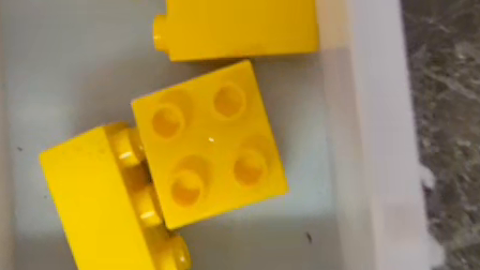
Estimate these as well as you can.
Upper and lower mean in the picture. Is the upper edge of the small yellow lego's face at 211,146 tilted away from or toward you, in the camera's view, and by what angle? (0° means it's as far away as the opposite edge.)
4° toward.

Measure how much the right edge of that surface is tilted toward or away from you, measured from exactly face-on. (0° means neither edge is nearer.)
5° toward.

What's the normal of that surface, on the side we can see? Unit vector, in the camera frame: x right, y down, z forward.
[-0.04, 0.05, -1.00]

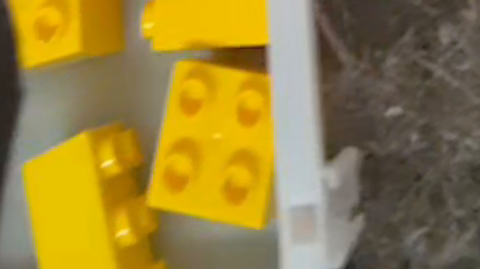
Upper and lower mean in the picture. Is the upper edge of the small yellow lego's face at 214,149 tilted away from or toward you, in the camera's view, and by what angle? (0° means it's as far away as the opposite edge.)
4° toward.

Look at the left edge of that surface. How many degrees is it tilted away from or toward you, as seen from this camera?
11° away.

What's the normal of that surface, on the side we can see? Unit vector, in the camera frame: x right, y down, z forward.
[-0.17, 0.06, -0.98]

